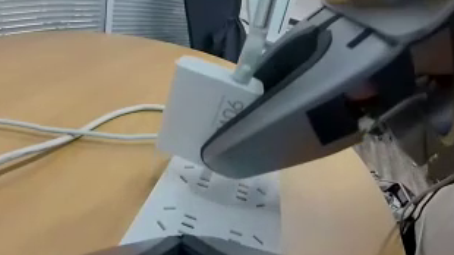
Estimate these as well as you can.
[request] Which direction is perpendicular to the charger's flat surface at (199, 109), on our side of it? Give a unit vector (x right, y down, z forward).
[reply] x=-0.10, y=0.37, z=-0.92
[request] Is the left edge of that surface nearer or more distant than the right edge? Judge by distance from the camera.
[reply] more distant
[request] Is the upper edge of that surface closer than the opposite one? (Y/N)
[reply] Y
